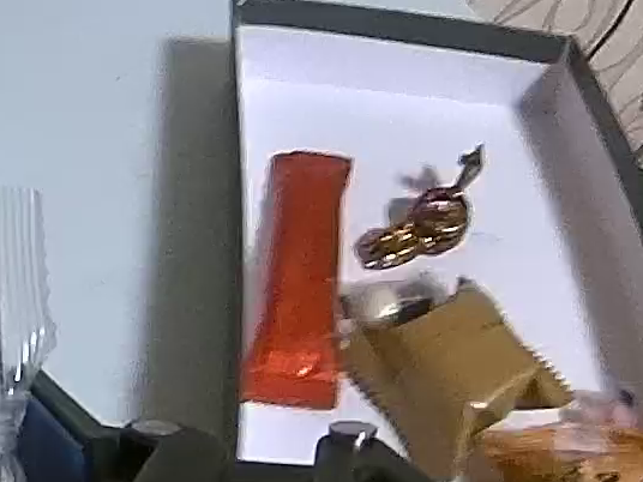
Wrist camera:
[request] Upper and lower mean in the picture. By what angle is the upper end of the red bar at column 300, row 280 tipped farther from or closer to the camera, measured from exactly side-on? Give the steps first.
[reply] Ends: upper column 304, row 150; lower column 288, row 409
Axis, lower to upper (right, down, forward): (0.01, -0.69, 0.73)
Result: Farther by 45°
